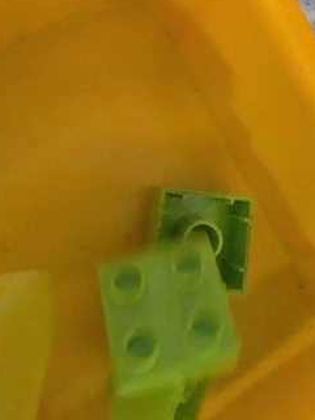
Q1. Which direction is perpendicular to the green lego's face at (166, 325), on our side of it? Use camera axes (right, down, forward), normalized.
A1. (0.04, -0.24, -0.97)

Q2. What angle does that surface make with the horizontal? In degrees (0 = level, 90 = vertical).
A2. 17 degrees.

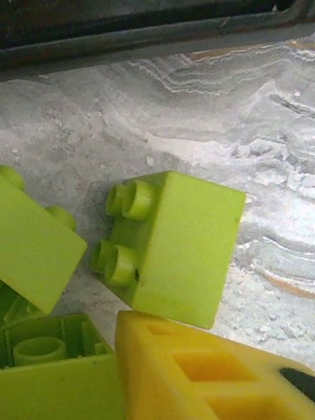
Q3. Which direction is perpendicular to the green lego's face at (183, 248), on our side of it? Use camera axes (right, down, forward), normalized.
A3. (0.36, 0.01, -0.93)

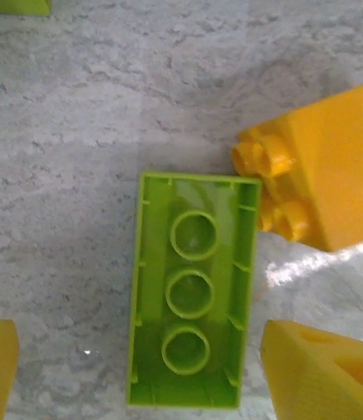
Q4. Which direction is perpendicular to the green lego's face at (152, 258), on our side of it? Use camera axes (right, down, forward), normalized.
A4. (0.12, 0.16, -0.98)

